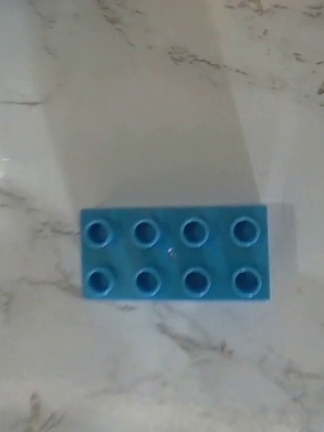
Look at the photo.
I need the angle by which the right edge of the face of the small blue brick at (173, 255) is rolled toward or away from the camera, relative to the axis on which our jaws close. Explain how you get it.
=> Normal (right, down, forward): [-0.12, 0.06, -0.99]
Line between the fingertips: [1.00, 0.00, -0.01]
Result: Toward by 7°.
